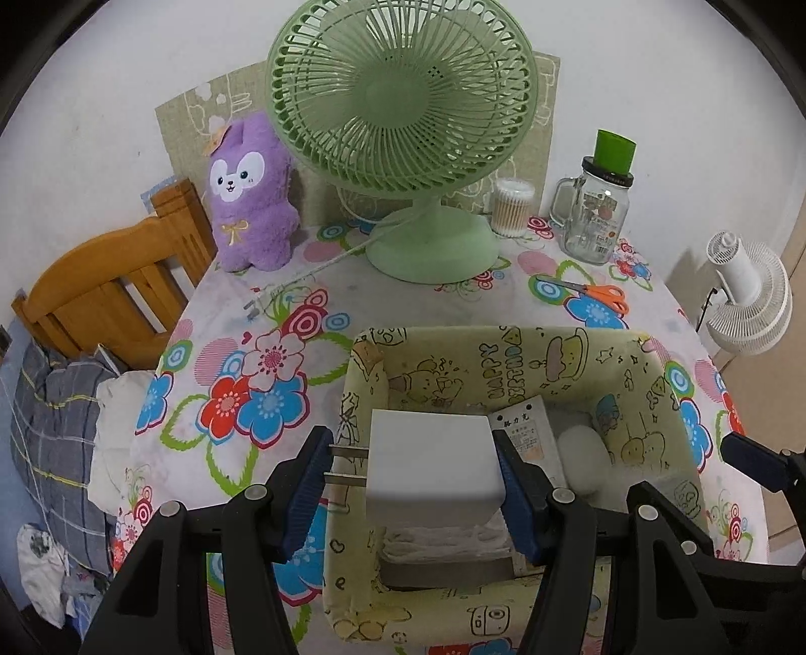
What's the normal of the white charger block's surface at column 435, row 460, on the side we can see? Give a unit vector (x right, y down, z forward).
(0.04, -0.81, -0.59)
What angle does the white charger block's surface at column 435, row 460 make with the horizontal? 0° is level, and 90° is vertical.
13 degrees
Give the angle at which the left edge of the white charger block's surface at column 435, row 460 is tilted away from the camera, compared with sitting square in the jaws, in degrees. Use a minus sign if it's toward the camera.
-2
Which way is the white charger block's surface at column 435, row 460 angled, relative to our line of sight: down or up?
Up
